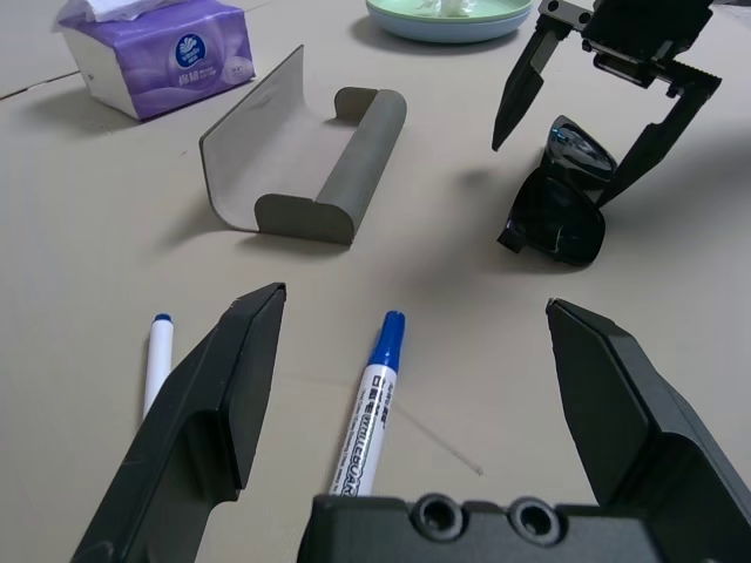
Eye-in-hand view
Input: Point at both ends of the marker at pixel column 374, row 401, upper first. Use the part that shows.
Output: column 398, row 312 and column 348, row 498
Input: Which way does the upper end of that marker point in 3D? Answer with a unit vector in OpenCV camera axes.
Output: [0.23, -0.69, 0.69]
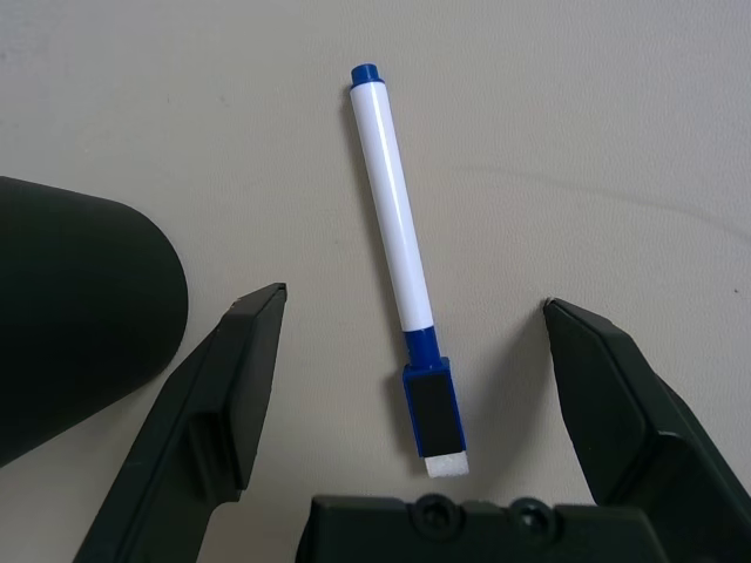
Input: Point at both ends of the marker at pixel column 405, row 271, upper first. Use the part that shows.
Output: column 362, row 64 and column 447, row 477
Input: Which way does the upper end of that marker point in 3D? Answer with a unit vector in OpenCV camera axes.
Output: [-0.20, -0.98, -0.02]
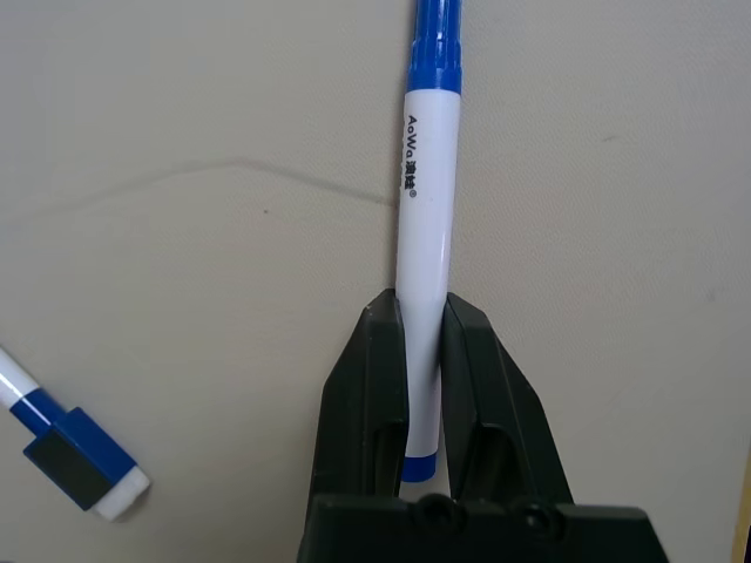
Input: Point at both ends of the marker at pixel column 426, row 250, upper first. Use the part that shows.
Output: column 431, row 0 and column 421, row 482
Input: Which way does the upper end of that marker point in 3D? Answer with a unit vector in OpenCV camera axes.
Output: [0.00, -0.99, -0.15]
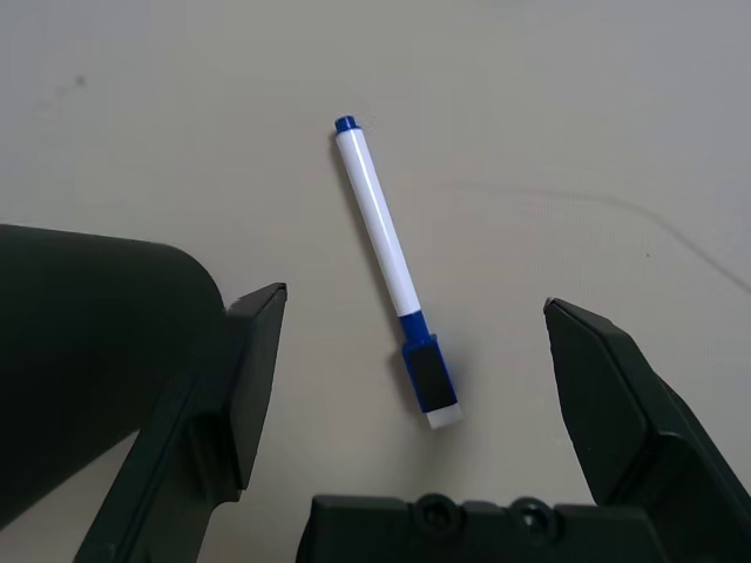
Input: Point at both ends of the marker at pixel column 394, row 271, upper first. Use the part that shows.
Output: column 341, row 117 and column 447, row 425
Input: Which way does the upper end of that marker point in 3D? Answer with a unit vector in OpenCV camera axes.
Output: [-0.32, -0.95, 0.02]
